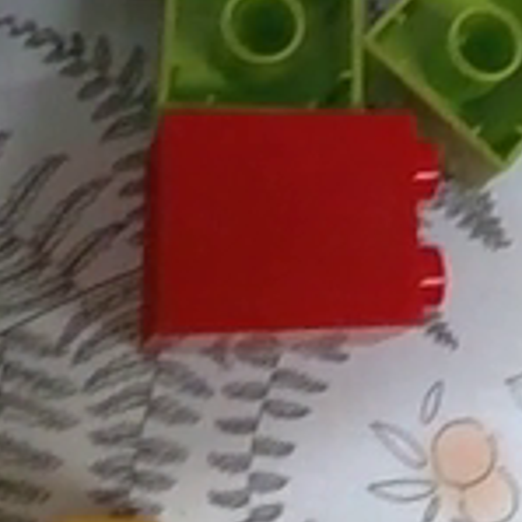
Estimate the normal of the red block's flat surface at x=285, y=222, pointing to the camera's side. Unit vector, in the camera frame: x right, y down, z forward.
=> [0.15, -0.13, -0.98]
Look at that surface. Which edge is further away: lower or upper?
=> the upper edge
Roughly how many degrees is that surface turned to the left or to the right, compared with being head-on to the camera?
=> 10° to the right
